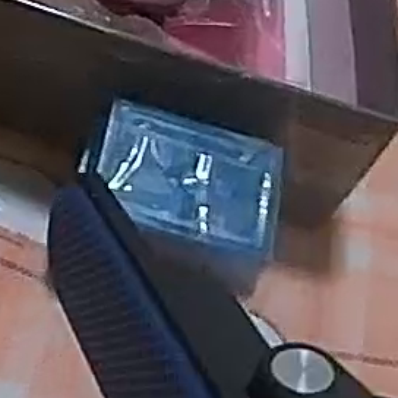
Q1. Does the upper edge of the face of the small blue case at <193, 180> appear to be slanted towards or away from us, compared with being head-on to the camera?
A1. away

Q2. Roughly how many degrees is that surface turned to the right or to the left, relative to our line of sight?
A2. right by 23 deg

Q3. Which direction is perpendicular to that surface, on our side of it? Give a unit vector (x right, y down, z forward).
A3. x=0.35, y=-0.44, z=-0.83

